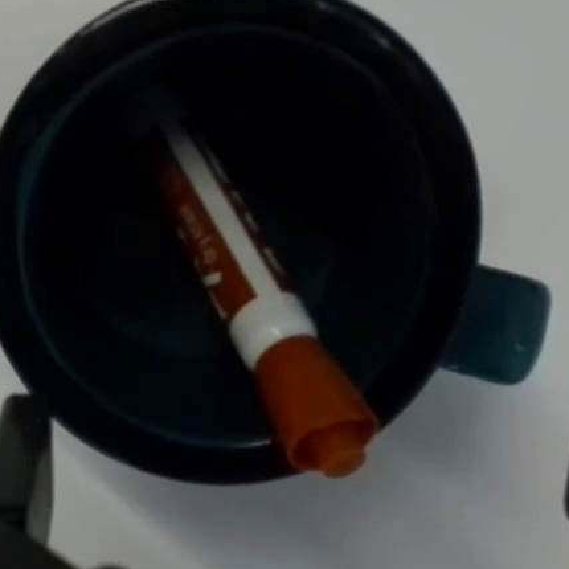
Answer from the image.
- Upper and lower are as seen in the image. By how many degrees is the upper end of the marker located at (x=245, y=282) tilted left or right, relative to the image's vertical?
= 29° left
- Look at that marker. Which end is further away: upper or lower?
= upper
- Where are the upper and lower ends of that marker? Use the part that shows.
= (x=141, y=92) and (x=349, y=473)
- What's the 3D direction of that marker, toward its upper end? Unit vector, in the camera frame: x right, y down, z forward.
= (-0.40, -0.69, 0.61)
